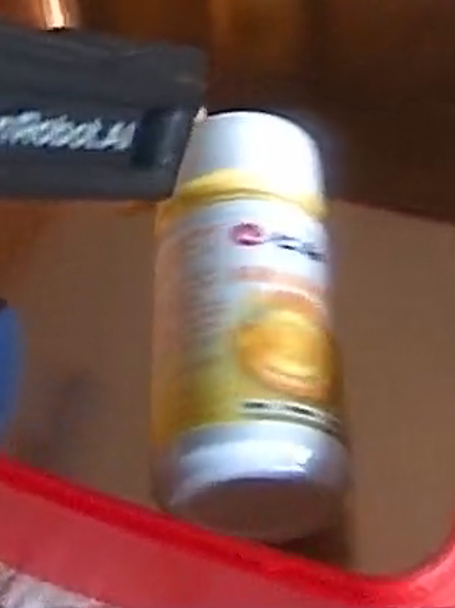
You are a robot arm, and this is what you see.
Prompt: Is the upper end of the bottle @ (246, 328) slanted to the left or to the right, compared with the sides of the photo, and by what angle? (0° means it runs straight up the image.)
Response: left by 1°

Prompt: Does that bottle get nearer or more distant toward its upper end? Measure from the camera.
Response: more distant

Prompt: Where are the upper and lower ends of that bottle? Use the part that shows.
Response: (241, 112) and (252, 543)

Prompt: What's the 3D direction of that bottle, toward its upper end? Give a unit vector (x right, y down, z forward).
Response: [-0.01, -0.81, 0.59]

